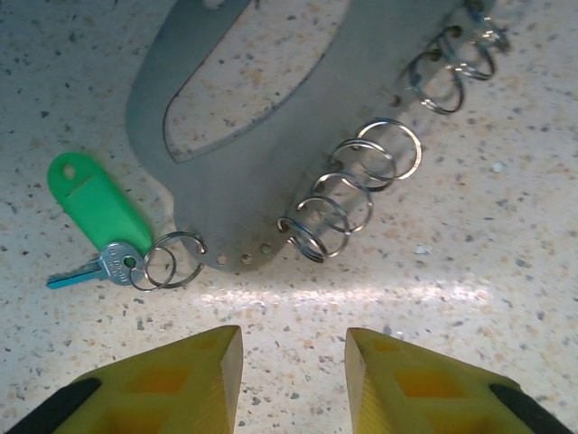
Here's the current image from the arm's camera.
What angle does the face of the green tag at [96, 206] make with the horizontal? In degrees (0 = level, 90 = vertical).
3°.
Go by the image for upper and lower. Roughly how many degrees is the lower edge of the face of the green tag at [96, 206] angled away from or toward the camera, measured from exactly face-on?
8° away from the camera.
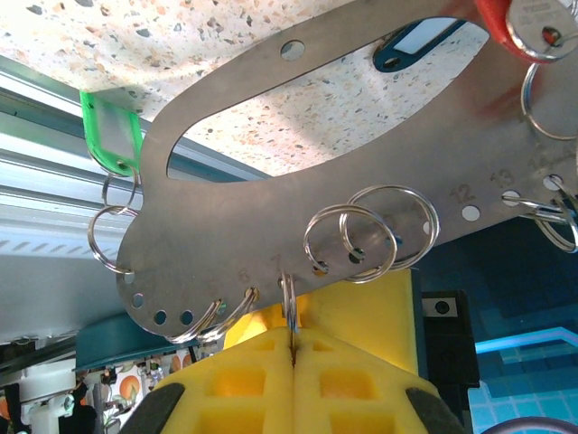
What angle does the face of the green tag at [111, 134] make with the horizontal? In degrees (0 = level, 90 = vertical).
73°.
